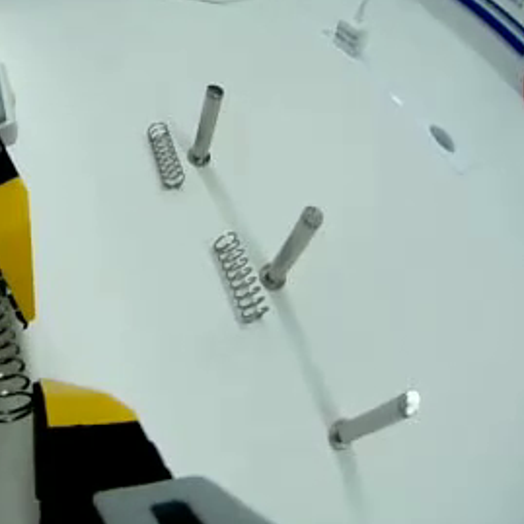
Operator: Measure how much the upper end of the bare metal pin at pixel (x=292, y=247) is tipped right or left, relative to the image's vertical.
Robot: Right by 32°.
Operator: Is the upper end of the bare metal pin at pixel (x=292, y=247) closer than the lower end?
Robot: Yes.
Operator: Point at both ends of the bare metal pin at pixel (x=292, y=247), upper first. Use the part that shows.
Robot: (x=316, y=207) and (x=266, y=286)
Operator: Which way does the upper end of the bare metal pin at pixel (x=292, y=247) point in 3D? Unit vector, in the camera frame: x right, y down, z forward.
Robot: x=0.34, y=-0.54, z=-0.77
